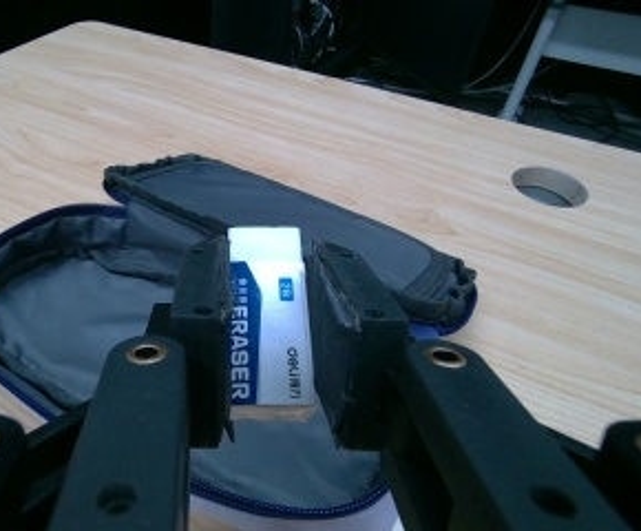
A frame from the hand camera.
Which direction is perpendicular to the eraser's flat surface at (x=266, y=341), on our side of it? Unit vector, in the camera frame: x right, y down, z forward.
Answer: x=0.16, y=-0.46, z=-0.87
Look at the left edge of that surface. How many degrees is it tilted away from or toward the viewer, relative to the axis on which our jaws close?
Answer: Away by 1 degree.
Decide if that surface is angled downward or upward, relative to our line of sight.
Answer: Up.
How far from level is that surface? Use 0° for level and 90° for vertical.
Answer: 17 degrees.
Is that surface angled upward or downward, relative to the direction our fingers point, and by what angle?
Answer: Up by 45 degrees.
